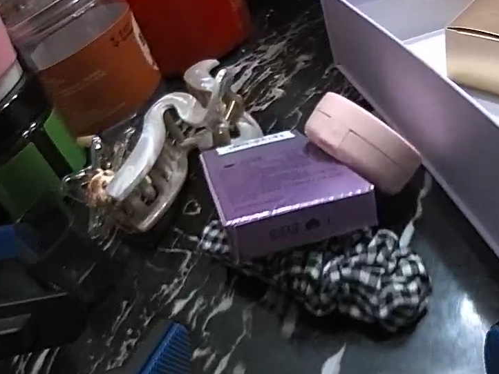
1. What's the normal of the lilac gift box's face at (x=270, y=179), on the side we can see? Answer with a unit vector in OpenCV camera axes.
(-0.20, -0.91, -0.37)
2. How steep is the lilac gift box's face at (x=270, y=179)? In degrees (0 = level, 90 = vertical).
23°.
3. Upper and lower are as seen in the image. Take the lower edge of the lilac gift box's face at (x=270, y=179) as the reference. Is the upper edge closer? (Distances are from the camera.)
No.
